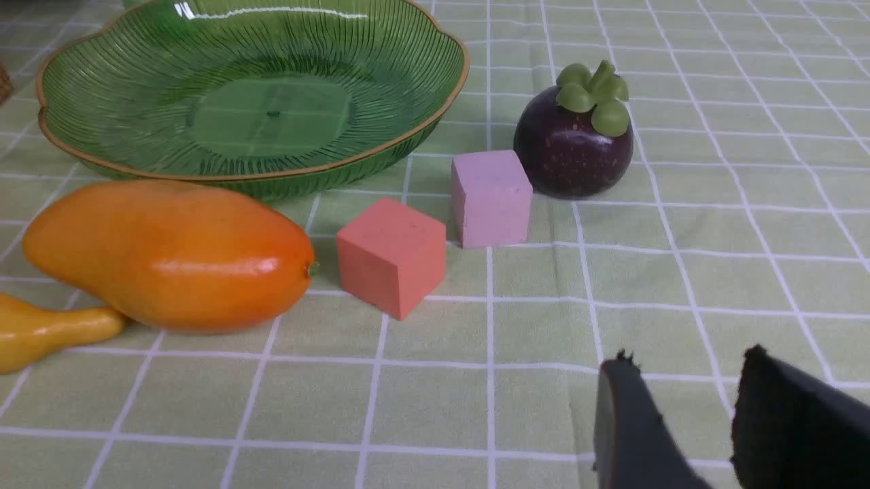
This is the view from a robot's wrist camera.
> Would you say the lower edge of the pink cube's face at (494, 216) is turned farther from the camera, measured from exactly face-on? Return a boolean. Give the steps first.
Normal (right, down, forward): (0.09, 0.67, -0.74)
Result: True
